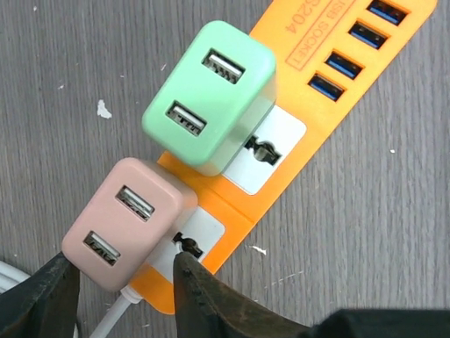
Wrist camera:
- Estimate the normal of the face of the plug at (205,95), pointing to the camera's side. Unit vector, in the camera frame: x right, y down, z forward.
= [-0.06, -0.06, -1.00]
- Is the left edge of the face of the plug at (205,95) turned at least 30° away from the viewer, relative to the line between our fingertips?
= no
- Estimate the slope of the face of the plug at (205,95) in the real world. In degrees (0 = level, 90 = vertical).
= 3°
